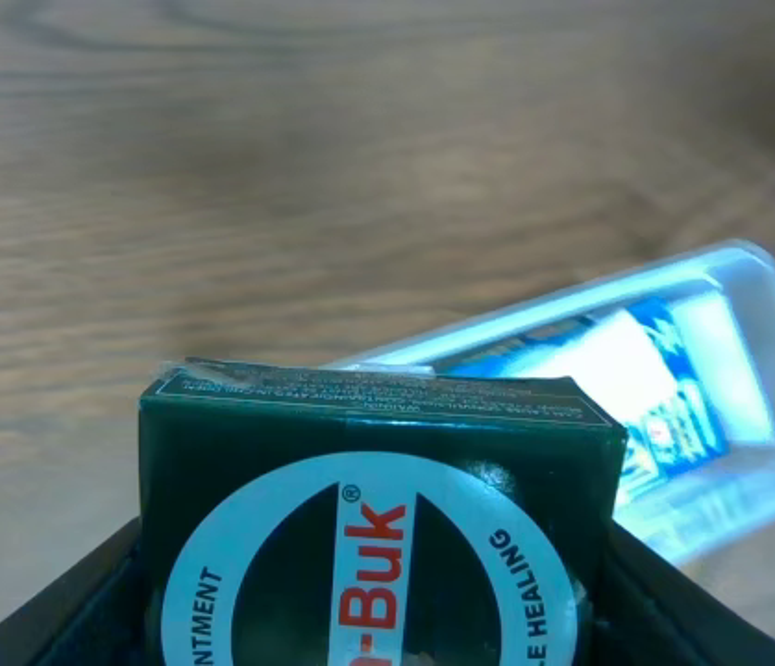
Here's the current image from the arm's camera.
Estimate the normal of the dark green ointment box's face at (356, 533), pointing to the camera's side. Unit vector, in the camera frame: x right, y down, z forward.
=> [0.06, 0.17, -0.98]
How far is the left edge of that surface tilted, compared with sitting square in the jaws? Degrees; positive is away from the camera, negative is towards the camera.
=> 0
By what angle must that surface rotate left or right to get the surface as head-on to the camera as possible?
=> 0 degrees
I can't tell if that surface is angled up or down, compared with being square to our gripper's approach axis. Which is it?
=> up
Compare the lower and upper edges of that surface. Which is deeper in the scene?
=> lower
